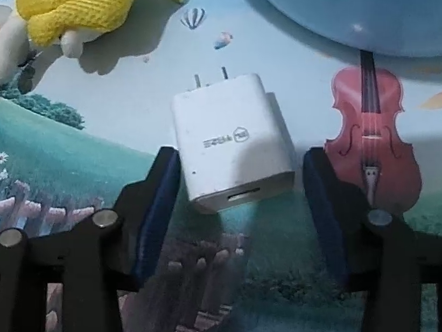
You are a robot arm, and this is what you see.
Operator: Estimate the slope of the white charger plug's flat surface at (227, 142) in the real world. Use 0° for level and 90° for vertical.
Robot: 3°
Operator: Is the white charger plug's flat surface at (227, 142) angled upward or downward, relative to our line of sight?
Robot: up
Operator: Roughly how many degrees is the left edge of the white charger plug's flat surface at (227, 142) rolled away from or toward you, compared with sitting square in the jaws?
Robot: 7° away
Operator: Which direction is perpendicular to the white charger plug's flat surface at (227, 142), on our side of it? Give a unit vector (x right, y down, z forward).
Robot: (-0.17, -0.34, -0.92)
